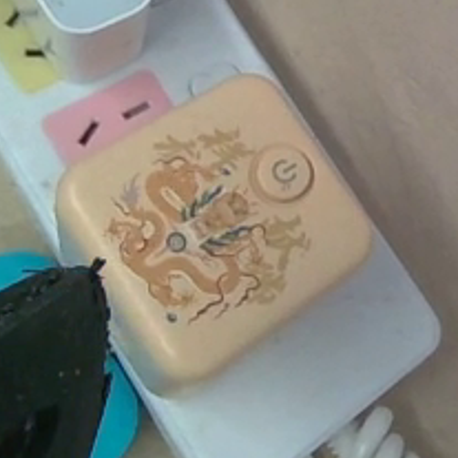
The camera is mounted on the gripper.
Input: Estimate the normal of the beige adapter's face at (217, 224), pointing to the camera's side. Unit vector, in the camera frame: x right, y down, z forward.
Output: [-0.03, -0.23, -0.97]
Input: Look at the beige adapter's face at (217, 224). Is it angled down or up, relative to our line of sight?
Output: up
